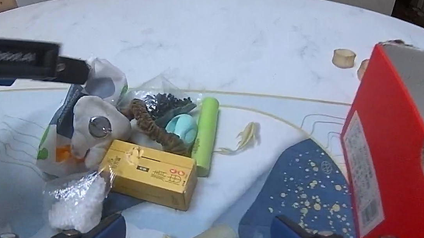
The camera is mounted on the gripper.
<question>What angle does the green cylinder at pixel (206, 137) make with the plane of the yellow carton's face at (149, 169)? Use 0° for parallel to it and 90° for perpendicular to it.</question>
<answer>2°</answer>
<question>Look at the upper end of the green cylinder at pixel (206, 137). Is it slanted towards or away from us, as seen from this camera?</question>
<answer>away</answer>
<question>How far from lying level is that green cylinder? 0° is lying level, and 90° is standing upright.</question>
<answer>0°</answer>
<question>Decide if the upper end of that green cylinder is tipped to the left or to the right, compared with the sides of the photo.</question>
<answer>right</answer>
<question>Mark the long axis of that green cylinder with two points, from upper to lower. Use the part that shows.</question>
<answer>(212, 97) and (199, 177)</answer>
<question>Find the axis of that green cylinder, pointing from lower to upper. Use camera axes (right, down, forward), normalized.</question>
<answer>x=0.10, y=-0.73, z=0.68</answer>
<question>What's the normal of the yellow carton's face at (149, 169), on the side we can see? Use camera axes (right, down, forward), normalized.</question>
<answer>x=0.00, y=-0.65, z=-0.76</answer>
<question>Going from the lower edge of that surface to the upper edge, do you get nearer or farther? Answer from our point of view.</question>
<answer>farther</answer>
